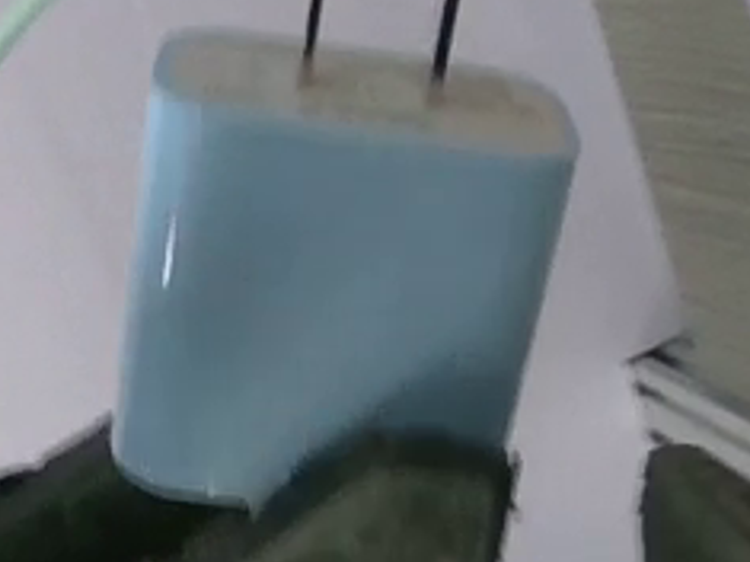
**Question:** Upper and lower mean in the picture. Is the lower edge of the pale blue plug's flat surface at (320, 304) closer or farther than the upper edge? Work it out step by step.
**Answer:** Normal (right, down, forward): [-0.03, 0.39, -0.92]
Result: Farther

